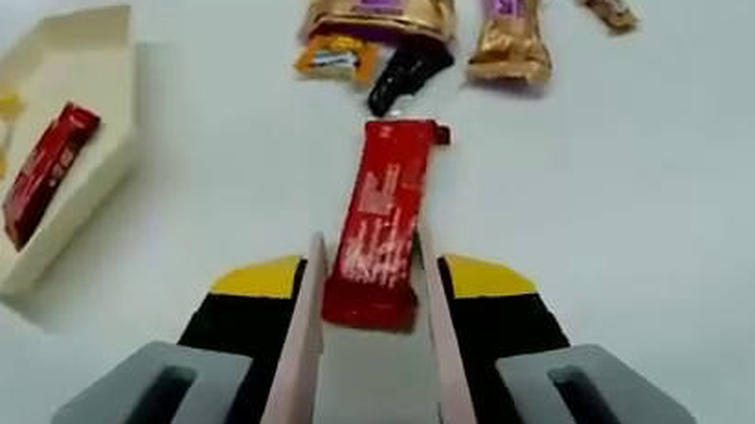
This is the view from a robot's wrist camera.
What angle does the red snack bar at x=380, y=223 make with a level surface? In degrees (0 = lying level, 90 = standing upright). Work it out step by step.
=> Ends: lower x=360, y=328; upper x=398, y=116
Axis, upper to lower (right, down, forward): [-0.17, 0.94, -0.29]
Up: [-0.08, -0.37, -0.93]
Result: 4 degrees
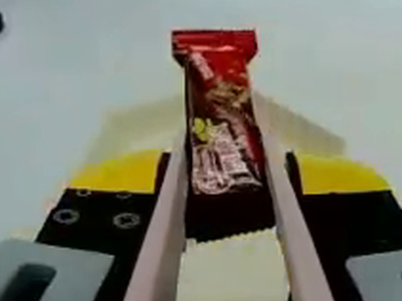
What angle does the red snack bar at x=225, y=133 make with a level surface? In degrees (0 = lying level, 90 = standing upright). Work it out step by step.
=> Ends: upper x=211, y=26; lower x=240, y=237
Axis, lower to upper (right, down, forward): [-0.05, -0.76, 0.65]
Up: [-0.18, -0.55, -0.82]
Result: 6 degrees
